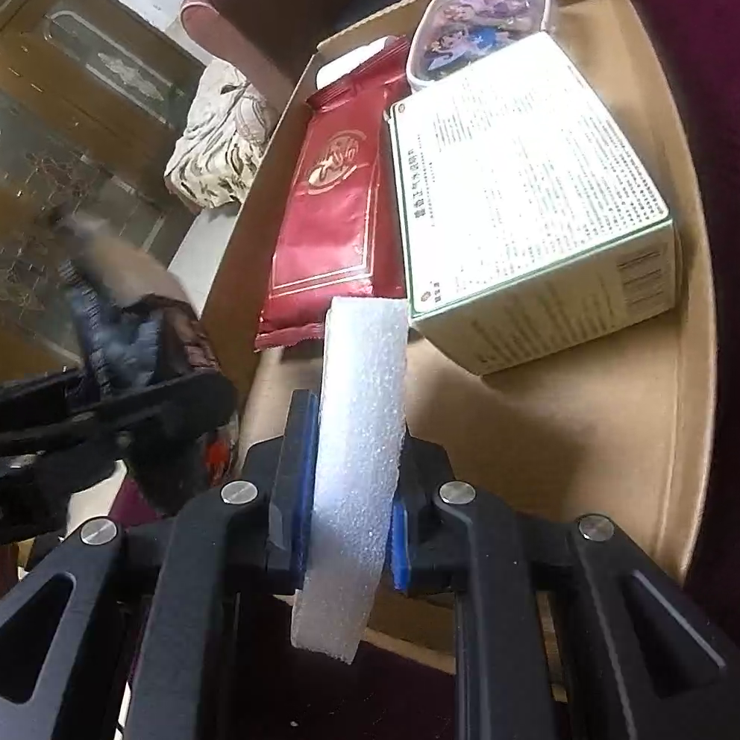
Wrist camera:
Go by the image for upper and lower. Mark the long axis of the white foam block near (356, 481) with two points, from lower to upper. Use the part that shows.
(333, 660) and (374, 297)
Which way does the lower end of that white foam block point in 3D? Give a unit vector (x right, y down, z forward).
[-0.10, 1.00, 0.01]
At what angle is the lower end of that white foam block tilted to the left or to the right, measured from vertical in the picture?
6 deg to the left
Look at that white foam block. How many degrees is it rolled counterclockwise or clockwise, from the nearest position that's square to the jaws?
6 deg clockwise
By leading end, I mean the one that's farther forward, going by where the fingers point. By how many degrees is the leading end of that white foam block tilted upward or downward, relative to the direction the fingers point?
66 deg upward
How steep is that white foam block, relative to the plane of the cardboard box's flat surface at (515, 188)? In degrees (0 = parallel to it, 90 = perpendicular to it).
18 deg
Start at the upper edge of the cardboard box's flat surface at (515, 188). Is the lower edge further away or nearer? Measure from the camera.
nearer
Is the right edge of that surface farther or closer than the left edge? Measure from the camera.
closer
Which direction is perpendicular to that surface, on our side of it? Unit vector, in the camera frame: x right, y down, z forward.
[-0.55, -0.35, -0.76]
